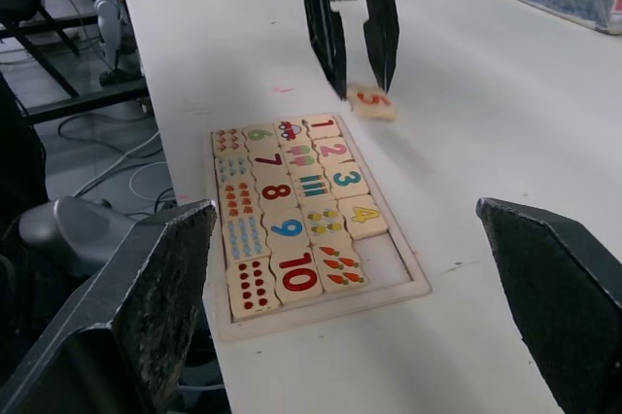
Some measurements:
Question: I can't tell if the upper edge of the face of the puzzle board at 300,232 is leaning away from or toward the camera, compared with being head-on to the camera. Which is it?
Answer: away from the camera

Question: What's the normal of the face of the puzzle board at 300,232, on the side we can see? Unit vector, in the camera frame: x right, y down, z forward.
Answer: [0.01, -0.66, -0.75]

